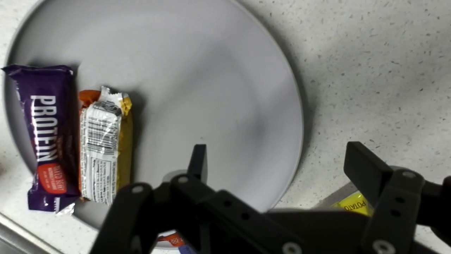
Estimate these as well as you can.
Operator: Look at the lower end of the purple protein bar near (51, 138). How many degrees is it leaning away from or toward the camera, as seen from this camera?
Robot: 20° away from the camera
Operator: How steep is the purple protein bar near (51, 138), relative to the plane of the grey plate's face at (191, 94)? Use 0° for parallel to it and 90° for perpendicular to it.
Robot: 7°
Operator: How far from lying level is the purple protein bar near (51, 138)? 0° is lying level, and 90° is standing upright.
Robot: 7°
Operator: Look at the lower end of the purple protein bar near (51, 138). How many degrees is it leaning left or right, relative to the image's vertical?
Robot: 6° right
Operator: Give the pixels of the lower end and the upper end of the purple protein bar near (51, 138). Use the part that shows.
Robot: (59, 212) and (43, 64)
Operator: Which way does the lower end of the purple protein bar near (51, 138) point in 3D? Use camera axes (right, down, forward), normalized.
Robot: x=-0.08, y=0.96, z=0.28
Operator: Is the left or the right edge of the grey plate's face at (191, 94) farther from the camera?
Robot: The left edge
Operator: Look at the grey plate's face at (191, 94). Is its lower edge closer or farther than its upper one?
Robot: Farther
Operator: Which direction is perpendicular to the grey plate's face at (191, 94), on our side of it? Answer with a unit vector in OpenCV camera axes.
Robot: x=-0.08, y=0.39, z=-0.92
